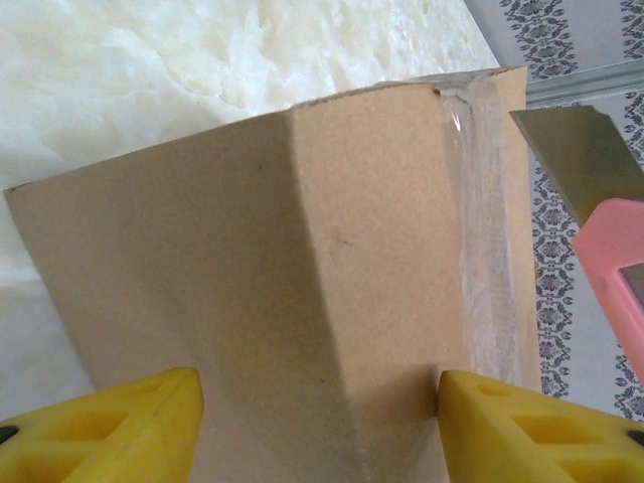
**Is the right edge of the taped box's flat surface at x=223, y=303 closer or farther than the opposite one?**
Closer.

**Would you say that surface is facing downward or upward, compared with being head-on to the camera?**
Downward.

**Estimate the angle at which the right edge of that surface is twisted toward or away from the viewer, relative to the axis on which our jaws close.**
37 degrees toward the viewer.

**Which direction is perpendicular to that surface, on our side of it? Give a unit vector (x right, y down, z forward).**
[-0.60, 0.33, -0.73]

